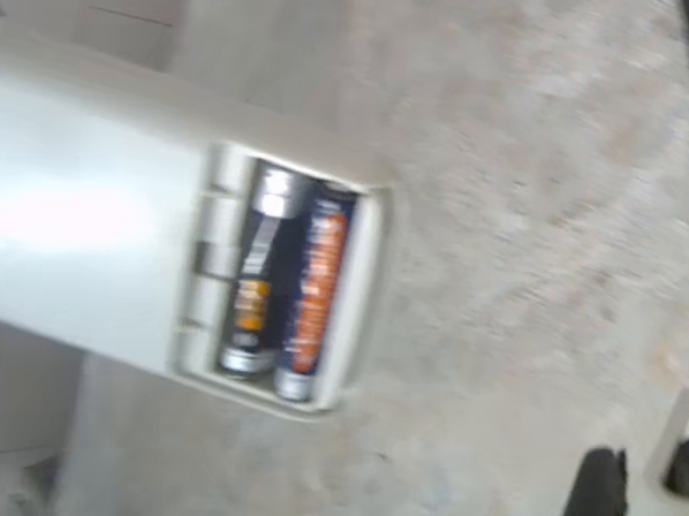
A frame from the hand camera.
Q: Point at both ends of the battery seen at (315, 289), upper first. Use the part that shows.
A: (338, 185) and (291, 402)
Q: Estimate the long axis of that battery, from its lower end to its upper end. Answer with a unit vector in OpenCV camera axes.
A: x=0.16, y=-0.86, z=-0.48
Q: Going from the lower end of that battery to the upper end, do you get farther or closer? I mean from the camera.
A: Closer.
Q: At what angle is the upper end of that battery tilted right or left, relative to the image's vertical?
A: Right by 12°.
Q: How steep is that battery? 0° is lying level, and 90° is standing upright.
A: 10°.
